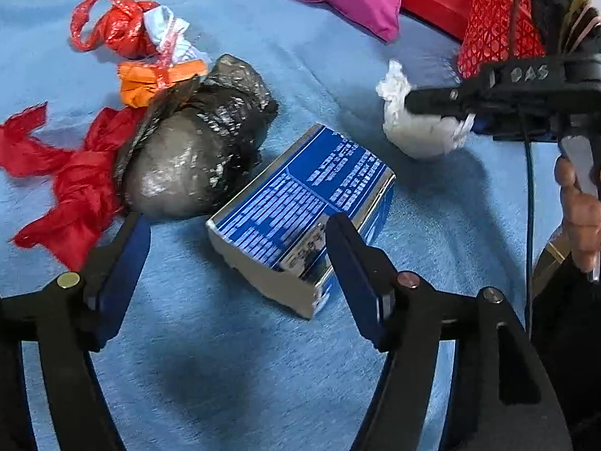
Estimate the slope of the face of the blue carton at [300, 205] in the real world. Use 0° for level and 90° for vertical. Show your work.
Normal (right, down, forward): x=0.15, y=-0.42, z=-0.90
Up: x=0.21, y=-0.49, z=-0.85
Result: 6 degrees
